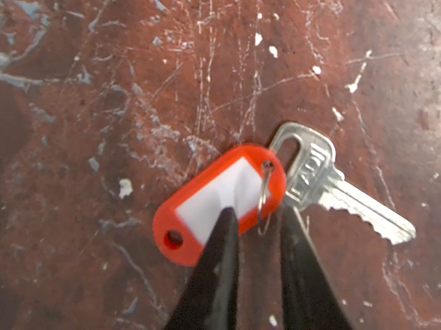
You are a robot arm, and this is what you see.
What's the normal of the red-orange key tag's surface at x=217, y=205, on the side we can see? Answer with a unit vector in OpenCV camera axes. (-0.16, 0.43, -0.89)
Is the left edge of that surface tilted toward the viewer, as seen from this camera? No.
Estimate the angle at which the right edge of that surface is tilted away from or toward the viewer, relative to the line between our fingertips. Toward by 4 degrees.
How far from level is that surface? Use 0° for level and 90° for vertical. 2 degrees.
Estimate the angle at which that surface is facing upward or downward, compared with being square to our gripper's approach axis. Up by 21 degrees.
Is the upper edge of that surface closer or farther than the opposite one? Closer.
